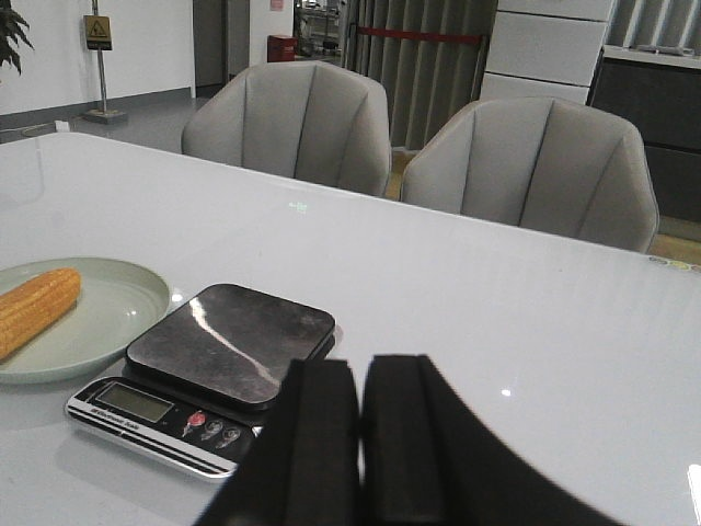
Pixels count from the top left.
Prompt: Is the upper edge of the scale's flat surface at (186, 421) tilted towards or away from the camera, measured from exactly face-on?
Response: Away.

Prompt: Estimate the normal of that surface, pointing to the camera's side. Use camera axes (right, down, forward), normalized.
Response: (0.06, -0.84, -0.54)

